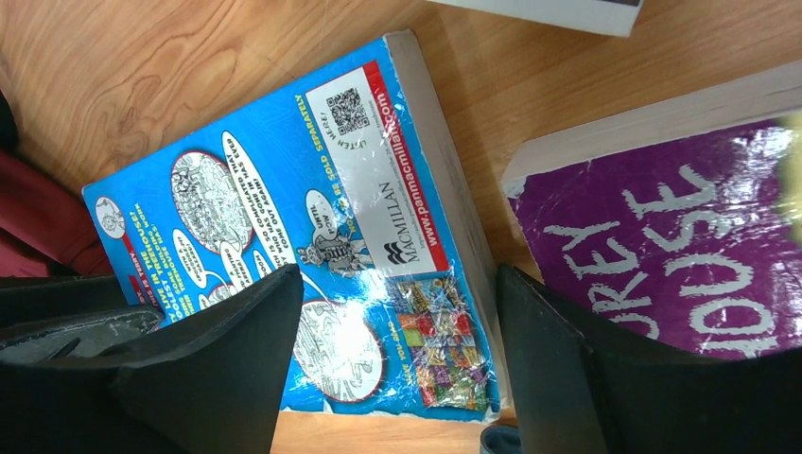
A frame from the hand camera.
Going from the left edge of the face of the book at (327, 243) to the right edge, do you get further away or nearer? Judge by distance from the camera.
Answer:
Nearer
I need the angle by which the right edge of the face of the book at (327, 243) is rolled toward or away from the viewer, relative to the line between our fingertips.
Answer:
25 deg toward
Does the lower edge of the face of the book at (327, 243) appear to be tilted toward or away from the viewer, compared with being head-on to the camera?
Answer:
Away
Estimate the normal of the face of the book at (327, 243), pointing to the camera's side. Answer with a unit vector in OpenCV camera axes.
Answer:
[-0.42, 0.35, -0.84]
